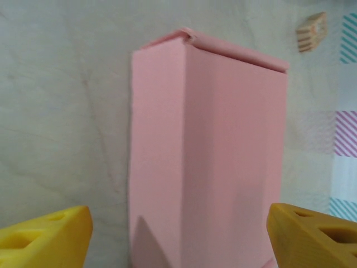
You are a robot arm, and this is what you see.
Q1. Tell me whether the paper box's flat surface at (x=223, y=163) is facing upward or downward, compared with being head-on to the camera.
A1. down

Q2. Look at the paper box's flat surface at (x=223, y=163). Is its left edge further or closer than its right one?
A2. closer

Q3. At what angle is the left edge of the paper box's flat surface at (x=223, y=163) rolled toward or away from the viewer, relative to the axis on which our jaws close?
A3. toward by 41 deg

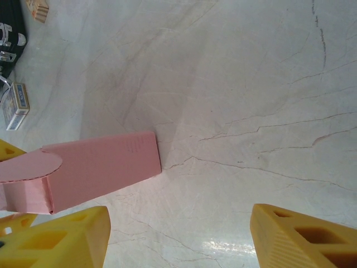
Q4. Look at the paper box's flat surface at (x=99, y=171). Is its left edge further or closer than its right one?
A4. closer

